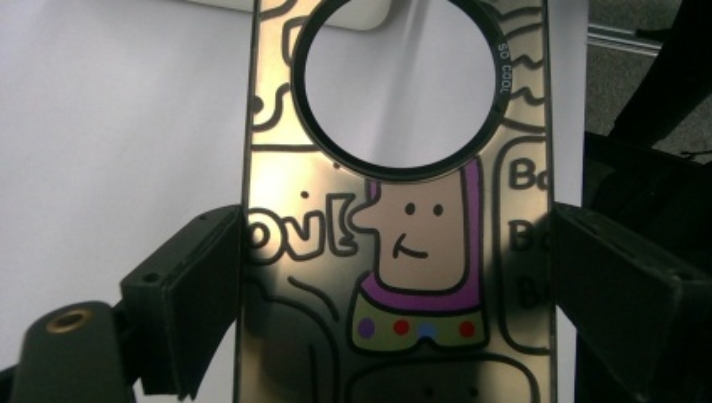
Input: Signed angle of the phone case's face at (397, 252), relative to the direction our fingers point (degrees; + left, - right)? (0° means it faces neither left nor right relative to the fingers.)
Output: 1
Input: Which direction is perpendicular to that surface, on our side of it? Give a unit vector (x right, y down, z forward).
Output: x=-0.02, y=-0.12, z=-0.99
